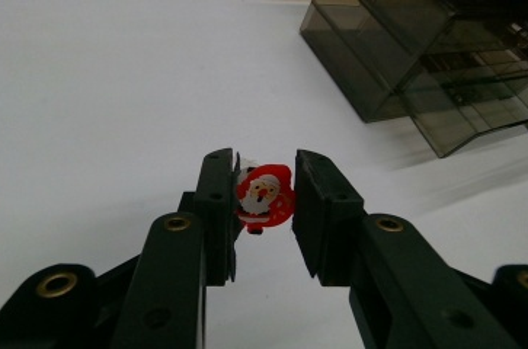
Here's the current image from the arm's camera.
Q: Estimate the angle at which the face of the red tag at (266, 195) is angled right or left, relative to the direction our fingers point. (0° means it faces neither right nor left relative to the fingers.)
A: right by 9 degrees
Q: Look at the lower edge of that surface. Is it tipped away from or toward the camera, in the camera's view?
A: away from the camera
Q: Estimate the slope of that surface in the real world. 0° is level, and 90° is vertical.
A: 43 degrees
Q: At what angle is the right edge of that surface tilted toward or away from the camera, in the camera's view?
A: away from the camera by 13 degrees
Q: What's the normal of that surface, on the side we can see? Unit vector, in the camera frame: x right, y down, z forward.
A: [0.21, 0.17, -0.96]
